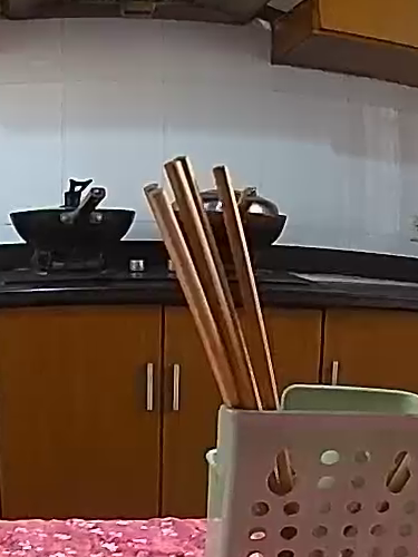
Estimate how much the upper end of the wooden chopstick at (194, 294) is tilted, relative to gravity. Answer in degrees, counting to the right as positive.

-21

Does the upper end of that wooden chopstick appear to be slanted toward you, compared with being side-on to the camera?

yes

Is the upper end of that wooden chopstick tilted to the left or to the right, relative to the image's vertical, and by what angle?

to the left by 20°

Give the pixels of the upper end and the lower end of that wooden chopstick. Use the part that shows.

(152, 183) and (233, 407)

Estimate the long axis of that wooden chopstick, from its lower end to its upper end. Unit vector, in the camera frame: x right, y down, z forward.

[-0.31, -0.91, -0.29]

